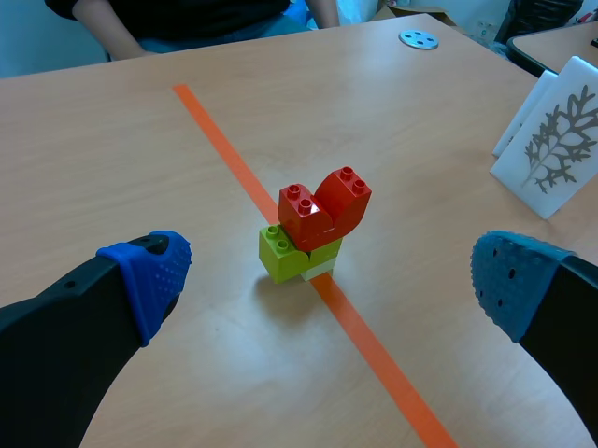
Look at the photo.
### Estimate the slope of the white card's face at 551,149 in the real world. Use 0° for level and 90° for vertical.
90°

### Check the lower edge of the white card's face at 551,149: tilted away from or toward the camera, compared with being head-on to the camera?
away

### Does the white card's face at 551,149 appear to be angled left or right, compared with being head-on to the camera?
left

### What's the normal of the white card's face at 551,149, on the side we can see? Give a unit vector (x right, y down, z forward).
[-0.88, 0.29, -0.38]

